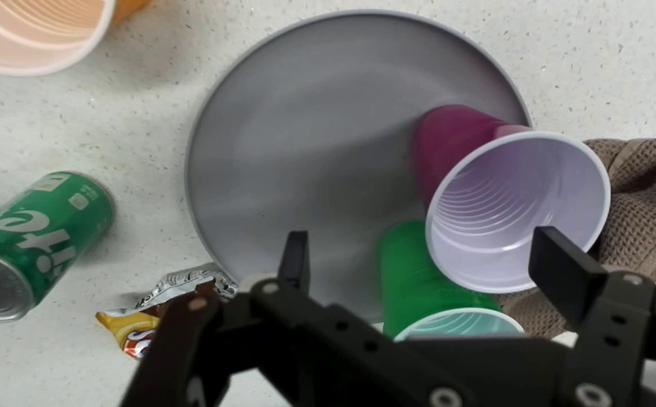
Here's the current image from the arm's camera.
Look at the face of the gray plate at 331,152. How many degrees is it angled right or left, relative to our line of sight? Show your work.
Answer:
Normal (right, down, forward): [0.02, 0.51, -0.86]
Result: Right by 2°
